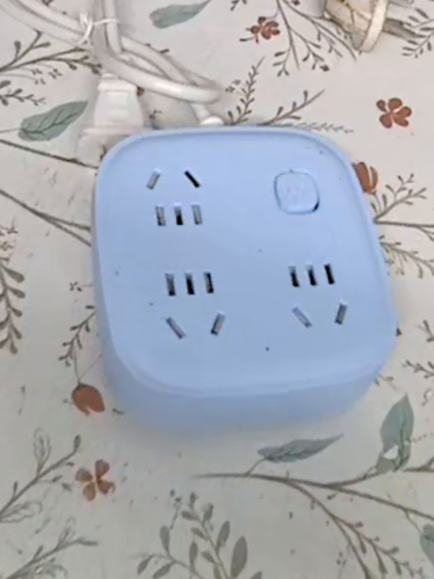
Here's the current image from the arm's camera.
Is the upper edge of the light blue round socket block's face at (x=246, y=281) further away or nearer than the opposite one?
further away
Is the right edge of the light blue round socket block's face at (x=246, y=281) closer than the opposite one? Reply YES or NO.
NO
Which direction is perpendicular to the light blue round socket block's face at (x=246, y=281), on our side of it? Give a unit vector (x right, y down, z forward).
x=0.16, y=-0.49, z=-0.86
